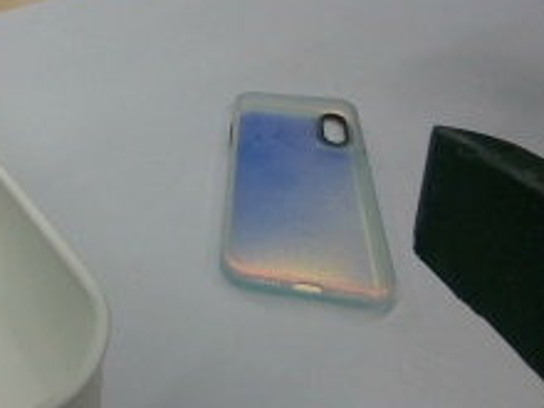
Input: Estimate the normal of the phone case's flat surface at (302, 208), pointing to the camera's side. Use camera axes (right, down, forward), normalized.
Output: [0.17, -0.72, -0.67]
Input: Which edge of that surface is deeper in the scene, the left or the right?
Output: the right edge
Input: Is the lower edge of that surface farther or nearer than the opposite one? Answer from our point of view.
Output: nearer
